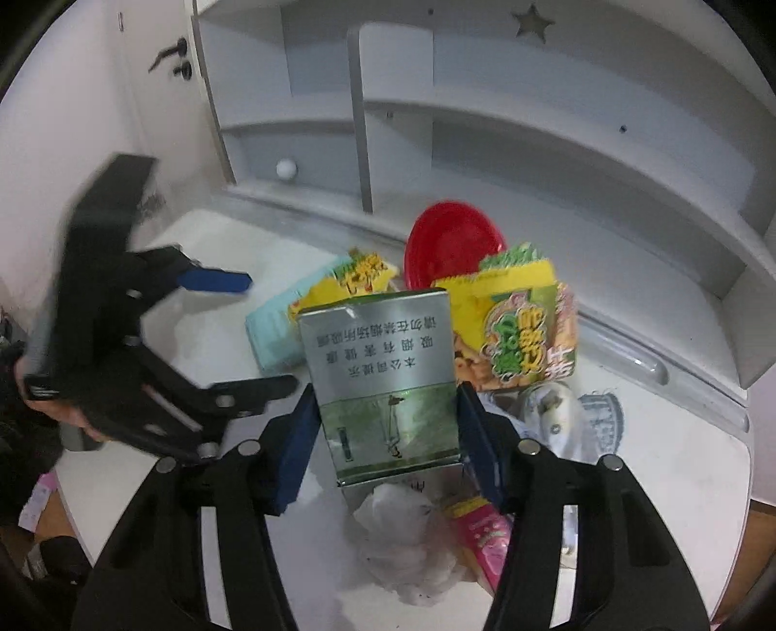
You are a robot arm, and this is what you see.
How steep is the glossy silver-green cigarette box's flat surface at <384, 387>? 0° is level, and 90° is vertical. 44°
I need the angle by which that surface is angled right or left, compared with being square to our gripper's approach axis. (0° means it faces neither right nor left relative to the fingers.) 7° right
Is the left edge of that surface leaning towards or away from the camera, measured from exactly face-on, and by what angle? 7° towards the camera
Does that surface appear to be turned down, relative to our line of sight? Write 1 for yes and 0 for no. 1
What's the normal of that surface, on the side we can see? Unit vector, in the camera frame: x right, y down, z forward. x=0.12, y=0.08, z=-0.99
